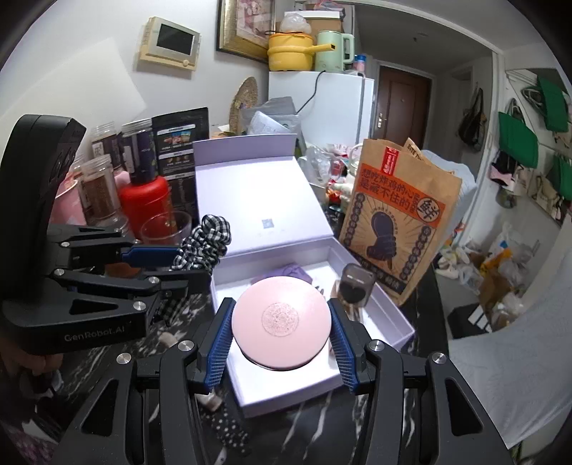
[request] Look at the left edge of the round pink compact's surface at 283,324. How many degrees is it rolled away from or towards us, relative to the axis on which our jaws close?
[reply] 2 deg away
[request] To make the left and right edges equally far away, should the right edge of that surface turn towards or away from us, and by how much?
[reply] turn it 2 deg away from us
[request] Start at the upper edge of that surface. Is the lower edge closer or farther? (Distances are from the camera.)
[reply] closer
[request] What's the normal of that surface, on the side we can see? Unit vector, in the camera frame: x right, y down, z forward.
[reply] (-0.02, -0.65, -0.76)
